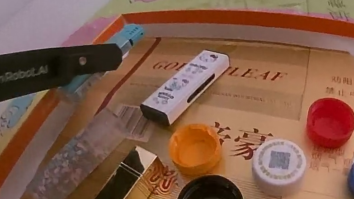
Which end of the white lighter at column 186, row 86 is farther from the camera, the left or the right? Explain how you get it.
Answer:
Ends: right column 223, row 51; left column 149, row 121
Axis, left to right (right, down, forward): x=0.61, y=-0.59, z=0.53
Result: the right end
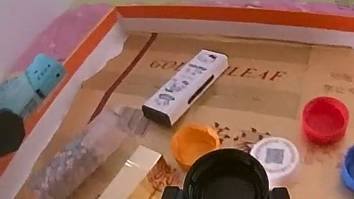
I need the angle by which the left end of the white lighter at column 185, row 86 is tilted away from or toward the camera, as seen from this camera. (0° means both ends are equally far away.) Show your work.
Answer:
Ends: left column 150, row 122; right column 222, row 51
Axis, right to left (right, down, forward): x=-0.60, y=0.60, z=-0.53
Result: toward the camera by 36°
